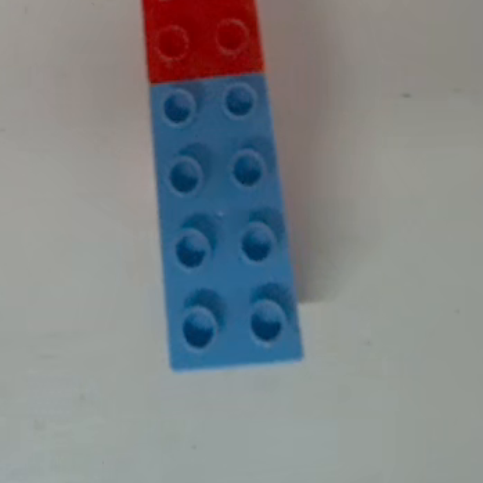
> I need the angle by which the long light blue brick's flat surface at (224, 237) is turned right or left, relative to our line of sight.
left by 1 deg
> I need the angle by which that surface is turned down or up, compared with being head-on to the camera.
up by 7 deg
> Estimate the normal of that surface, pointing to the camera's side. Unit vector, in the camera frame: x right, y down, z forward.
[-0.01, -0.11, -0.99]
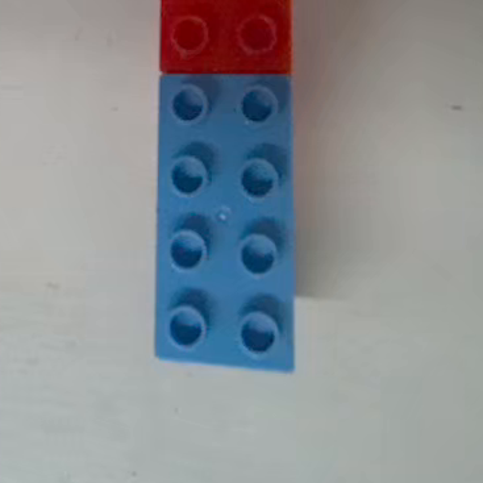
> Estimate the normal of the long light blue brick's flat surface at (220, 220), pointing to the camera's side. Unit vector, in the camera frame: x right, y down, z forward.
[-0.04, 0.02, -1.00]
